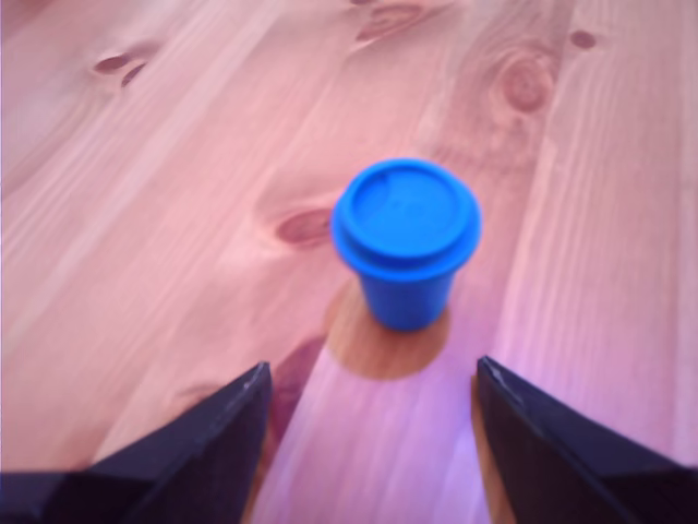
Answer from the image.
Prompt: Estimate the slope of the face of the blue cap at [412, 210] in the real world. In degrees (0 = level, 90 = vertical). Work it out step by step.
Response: Normal (right, down, forward): [-0.09, -0.56, -0.82]
Up: [-0.10, -0.57, -0.82]
Result: 1 degree.

